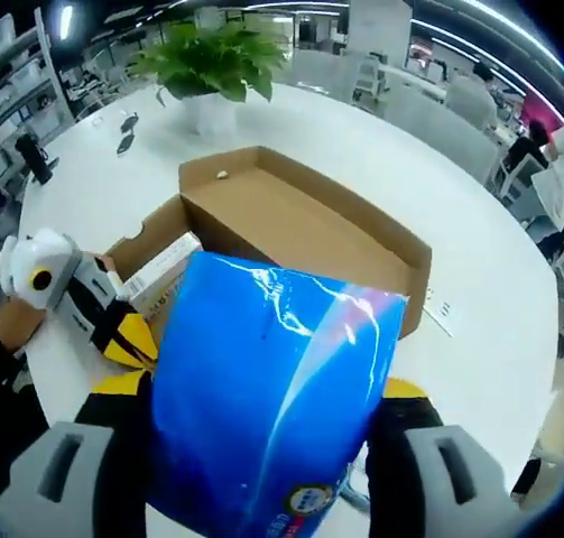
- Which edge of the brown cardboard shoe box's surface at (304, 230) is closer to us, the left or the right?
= The left edge
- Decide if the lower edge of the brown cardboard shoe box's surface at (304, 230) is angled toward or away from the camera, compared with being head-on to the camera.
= Toward the camera
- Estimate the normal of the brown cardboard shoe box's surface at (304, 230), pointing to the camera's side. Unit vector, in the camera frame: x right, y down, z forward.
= (0.25, -0.65, -0.71)
